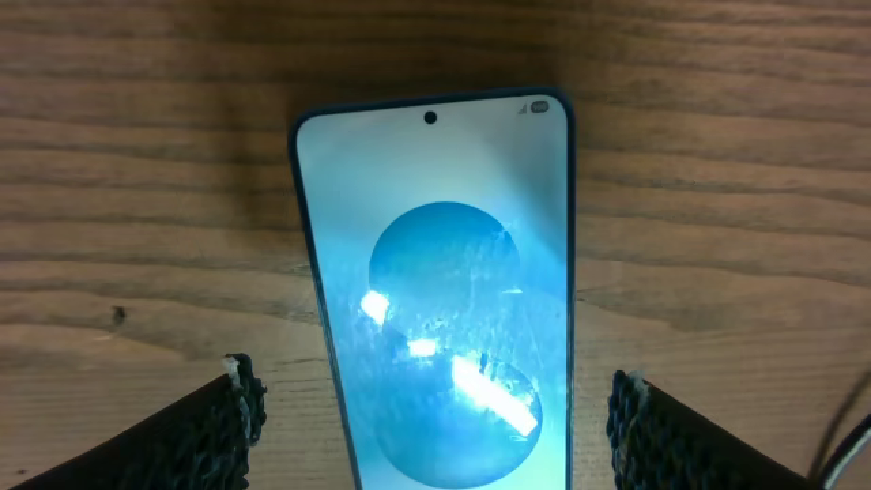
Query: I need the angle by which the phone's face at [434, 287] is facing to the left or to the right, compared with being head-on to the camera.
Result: 2 degrees right
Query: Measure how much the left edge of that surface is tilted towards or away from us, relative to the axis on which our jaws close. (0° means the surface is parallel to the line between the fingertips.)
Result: 2 degrees towards
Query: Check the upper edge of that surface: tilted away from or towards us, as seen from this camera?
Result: towards
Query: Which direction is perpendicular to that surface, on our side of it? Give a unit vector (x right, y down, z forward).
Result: (0.03, 0.32, -0.95)
